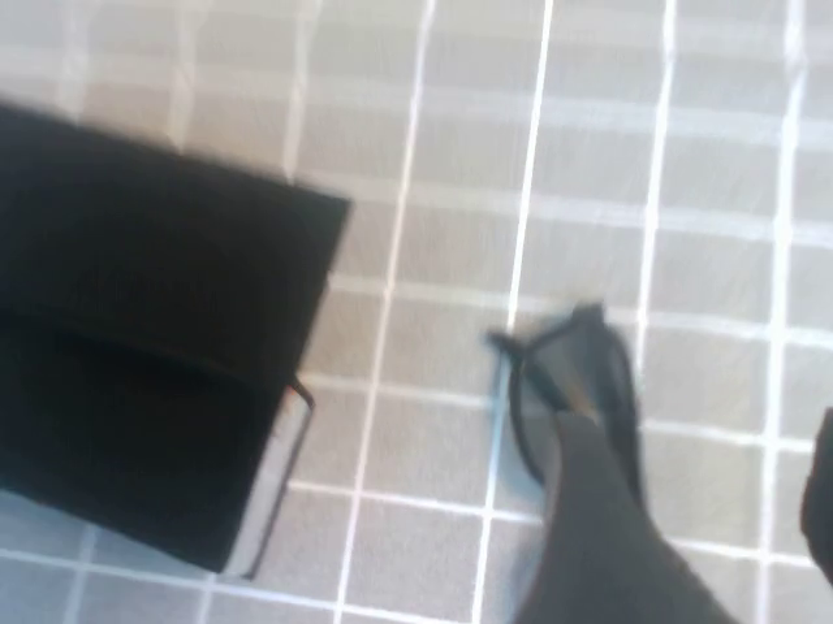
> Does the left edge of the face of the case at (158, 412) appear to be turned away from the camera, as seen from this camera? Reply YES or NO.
YES
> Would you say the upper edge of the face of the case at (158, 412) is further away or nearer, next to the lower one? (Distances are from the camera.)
Further away
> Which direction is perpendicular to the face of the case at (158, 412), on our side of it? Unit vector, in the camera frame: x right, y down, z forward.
(-0.09, -0.26, -0.96)
